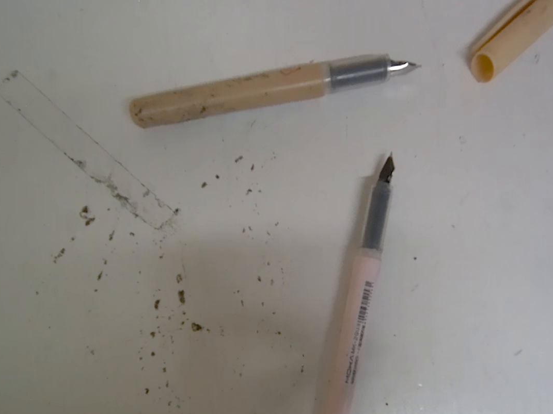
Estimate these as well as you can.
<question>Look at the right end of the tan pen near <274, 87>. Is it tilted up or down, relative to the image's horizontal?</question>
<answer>up</answer>
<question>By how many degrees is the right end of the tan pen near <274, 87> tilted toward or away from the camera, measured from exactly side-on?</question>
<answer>away by 7 degrees</answer>
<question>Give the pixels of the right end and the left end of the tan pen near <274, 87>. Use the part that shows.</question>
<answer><418, 60> and <129, 114></answer>
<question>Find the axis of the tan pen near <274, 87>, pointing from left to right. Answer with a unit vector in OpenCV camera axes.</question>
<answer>x=0.97, y=-0.21, z=0.06</answer>
